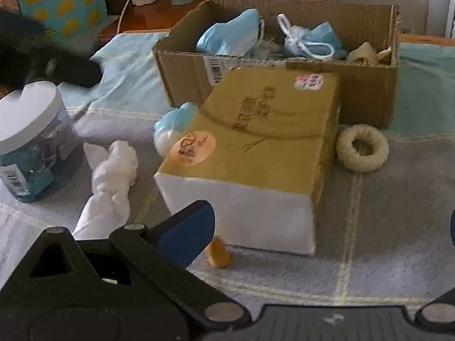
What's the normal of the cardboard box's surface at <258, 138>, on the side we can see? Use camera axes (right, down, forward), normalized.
[-0.17, -0.70, -0.69]
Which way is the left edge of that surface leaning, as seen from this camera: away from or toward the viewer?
away
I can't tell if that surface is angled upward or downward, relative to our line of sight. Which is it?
up
